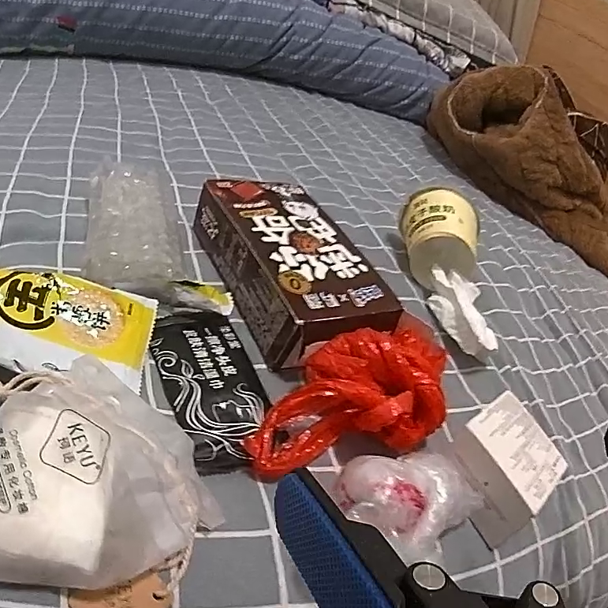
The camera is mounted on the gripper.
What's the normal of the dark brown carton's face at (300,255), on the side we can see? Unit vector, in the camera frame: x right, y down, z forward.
(0.36, -0.71, -0.60)
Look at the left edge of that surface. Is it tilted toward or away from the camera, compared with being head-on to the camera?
Toward the camera.
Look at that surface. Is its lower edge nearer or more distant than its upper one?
Nearer.
